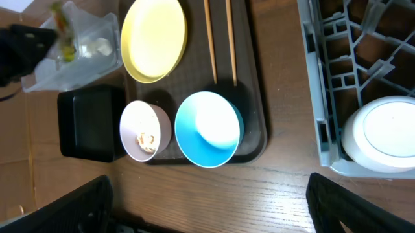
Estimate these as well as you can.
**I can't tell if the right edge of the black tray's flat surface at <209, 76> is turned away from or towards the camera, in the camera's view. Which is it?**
Towards

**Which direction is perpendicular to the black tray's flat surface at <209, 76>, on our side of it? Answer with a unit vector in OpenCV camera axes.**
x=-0.54, y=0.05, z=-0.84

